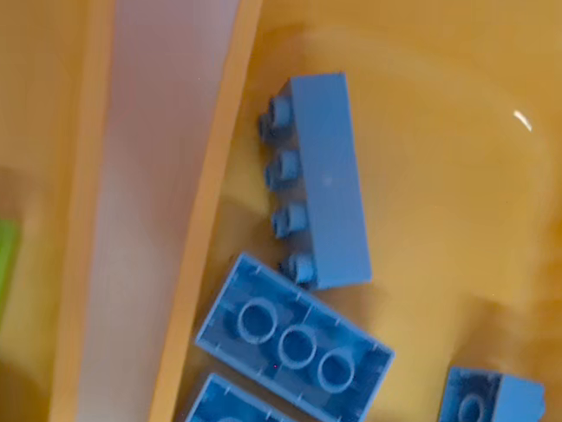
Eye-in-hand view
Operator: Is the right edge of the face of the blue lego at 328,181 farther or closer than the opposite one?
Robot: farther
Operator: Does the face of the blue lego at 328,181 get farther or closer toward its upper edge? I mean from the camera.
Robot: farther
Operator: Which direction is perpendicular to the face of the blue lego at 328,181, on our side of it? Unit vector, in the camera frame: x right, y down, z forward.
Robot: (0.27, -0.19, -0.94)
